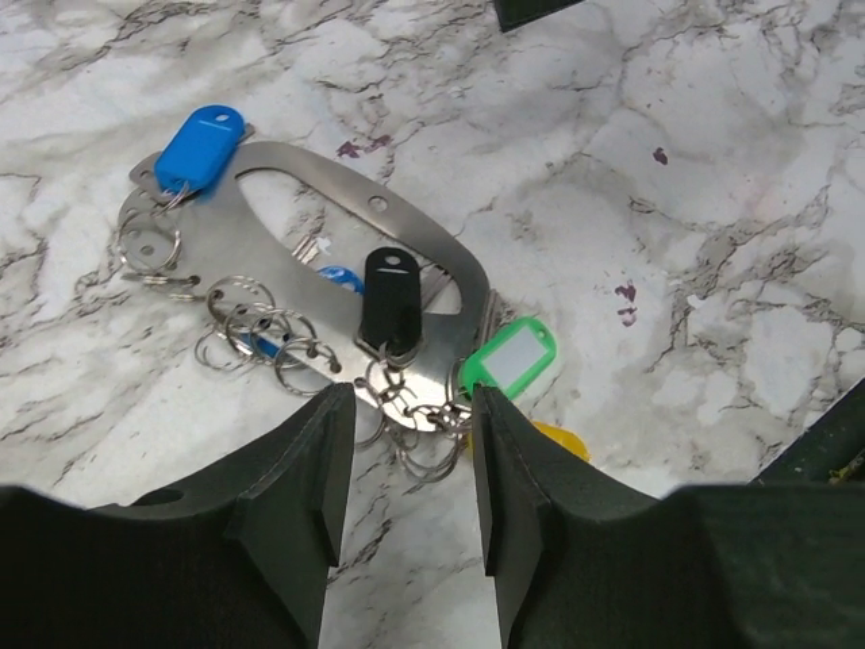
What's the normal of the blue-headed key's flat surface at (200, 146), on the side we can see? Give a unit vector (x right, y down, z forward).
[0.23, -0.50, -0.84]

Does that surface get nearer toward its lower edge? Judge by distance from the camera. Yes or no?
Yes.

